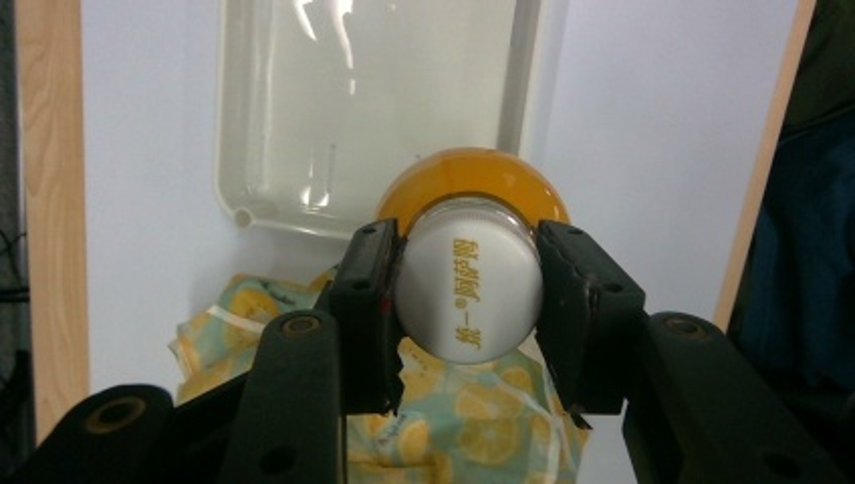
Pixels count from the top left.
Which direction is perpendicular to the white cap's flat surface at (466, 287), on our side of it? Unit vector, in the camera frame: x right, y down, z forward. [-0.07, 0.19, -0.98]
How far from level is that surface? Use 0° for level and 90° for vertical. 2 degrees
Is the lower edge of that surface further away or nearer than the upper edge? Further away
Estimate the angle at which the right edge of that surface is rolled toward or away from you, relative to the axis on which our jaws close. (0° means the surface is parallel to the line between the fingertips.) Toward by 4 degrees
